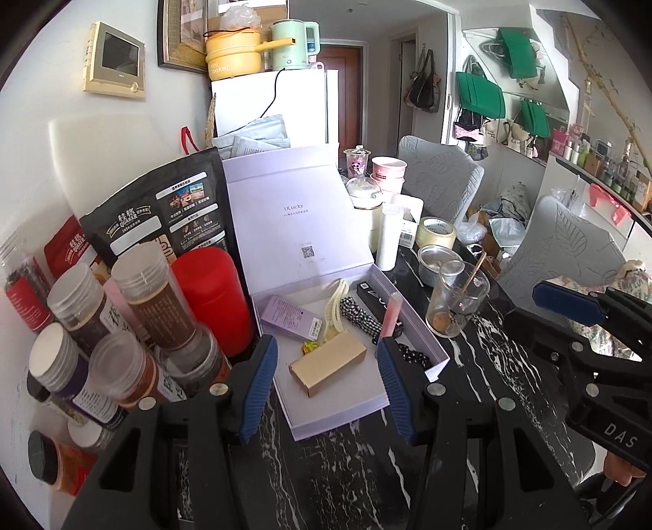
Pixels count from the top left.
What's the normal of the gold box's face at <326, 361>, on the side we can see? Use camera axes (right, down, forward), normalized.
[0.01, -0.78, -0.63]
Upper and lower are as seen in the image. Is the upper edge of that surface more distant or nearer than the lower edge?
more distant
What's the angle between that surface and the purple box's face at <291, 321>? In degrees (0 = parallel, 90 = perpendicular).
21°
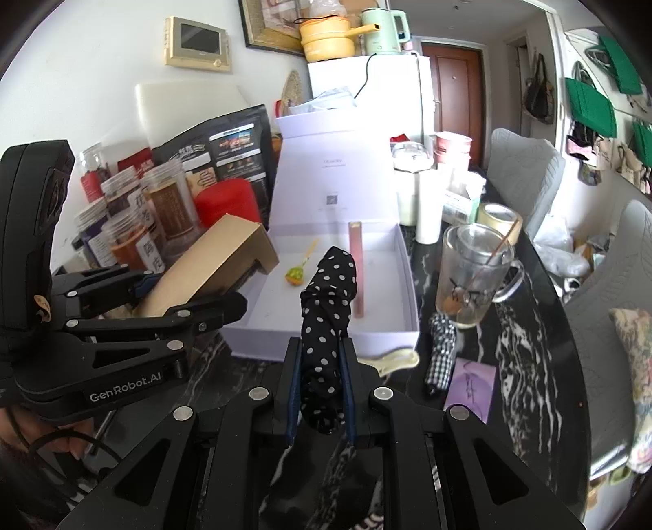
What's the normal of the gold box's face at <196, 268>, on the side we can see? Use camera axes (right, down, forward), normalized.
[-0.24, -0.62, -0.75]
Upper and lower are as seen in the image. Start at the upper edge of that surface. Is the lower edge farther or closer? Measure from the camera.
closer
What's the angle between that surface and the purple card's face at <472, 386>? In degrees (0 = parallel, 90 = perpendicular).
15°
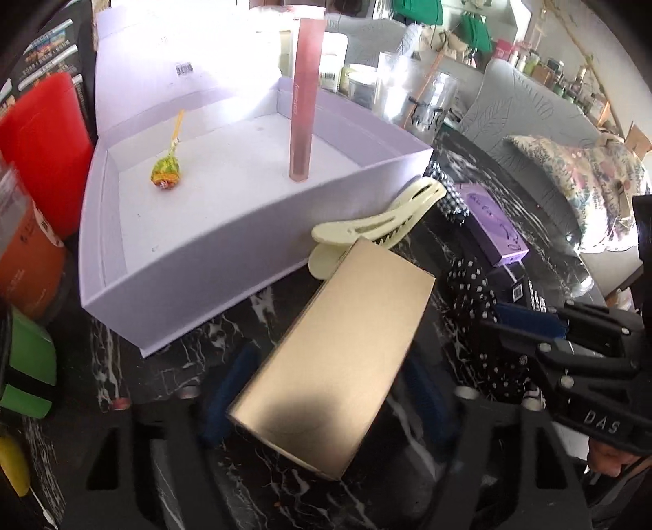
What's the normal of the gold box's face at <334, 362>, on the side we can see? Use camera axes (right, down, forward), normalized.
[0.14, -0.54, -0.83]
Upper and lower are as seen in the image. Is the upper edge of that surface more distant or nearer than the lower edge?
more distant
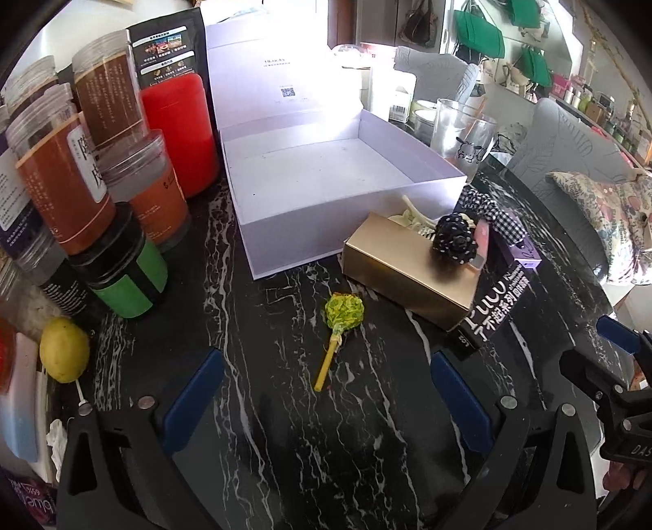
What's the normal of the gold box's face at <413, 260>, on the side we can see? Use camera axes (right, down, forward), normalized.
[0.01, -0.60, -0.80]
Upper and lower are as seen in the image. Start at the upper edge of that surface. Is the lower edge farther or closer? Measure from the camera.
closer
